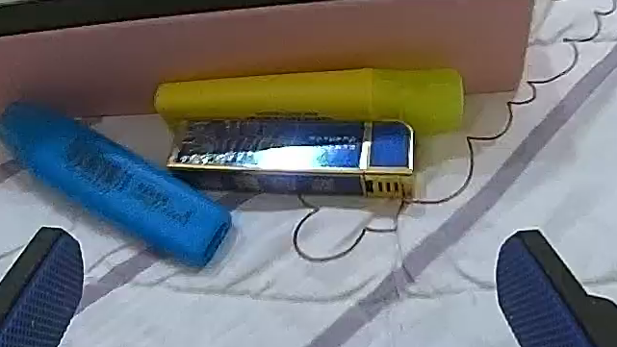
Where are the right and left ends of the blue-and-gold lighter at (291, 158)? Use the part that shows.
(416, 158) and (167, 156)
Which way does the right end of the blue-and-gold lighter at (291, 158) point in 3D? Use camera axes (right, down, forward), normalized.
x=0.98, y=0.01, z=-0.20
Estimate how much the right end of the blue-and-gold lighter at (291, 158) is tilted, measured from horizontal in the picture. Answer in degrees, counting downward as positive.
0
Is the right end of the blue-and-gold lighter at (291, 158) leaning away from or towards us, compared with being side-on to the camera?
Towards us
